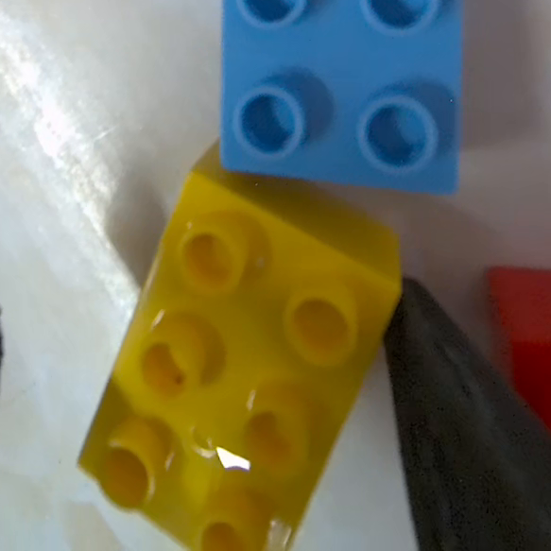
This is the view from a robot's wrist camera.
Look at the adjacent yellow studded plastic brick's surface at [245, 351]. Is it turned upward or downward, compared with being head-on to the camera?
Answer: Downward.
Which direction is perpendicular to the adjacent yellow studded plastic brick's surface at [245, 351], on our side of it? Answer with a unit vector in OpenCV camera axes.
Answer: x=-0.18, y=0.35, z=-0.92
